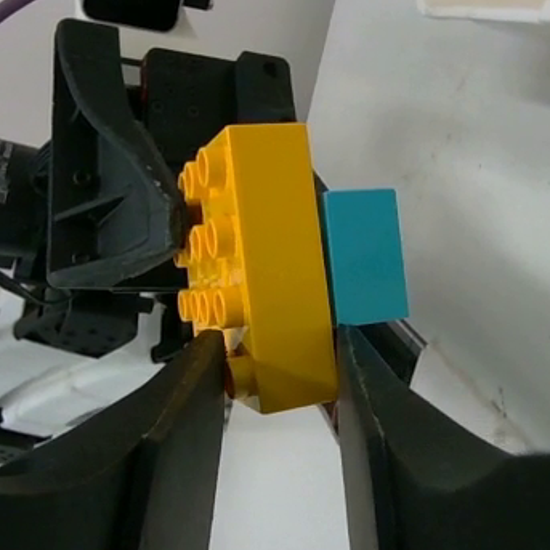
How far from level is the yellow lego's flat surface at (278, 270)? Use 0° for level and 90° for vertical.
84°.

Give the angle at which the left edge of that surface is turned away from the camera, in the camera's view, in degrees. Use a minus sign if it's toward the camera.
-13

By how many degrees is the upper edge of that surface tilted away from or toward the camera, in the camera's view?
2° away from the camera.

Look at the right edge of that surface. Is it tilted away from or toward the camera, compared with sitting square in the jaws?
Away from the camera.

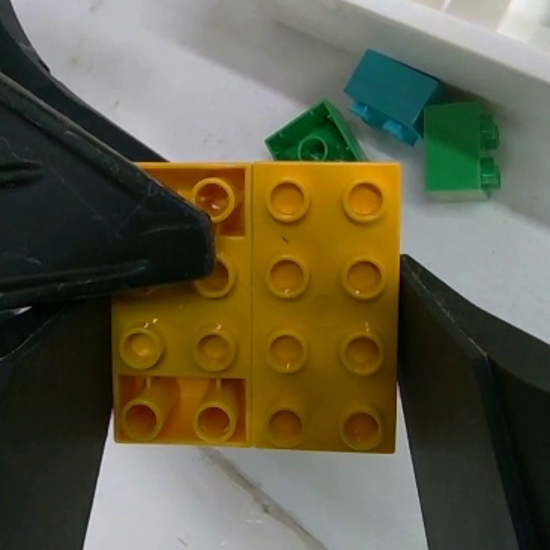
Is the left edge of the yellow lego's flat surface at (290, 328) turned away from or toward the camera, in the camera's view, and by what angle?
1° away from the camera.

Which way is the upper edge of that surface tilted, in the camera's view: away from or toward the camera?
Toward the camera.

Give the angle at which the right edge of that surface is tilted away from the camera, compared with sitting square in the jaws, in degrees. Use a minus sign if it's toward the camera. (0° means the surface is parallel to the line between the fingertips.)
-2

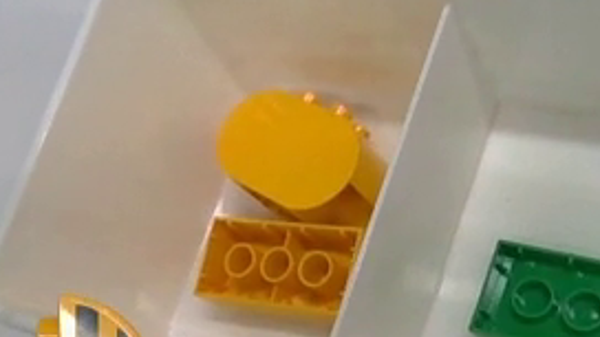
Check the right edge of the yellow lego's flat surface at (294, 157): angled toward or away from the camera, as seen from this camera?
Toward the camera.

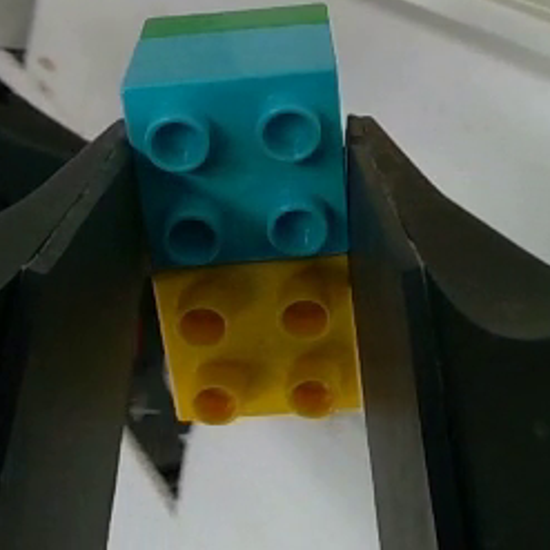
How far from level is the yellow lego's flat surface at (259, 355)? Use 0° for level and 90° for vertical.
59°.

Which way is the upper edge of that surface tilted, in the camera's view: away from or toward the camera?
Toward the camera.

